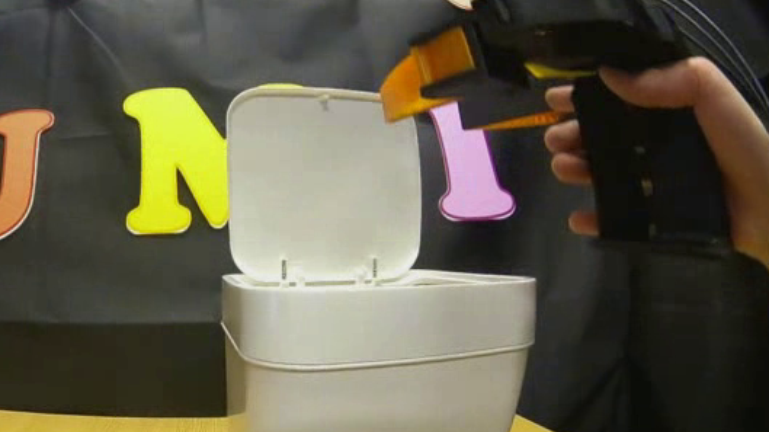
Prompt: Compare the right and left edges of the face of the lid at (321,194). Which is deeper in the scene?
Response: right

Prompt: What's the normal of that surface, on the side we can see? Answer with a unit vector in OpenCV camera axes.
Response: x=0.40, y=-0.01, z=-0.92

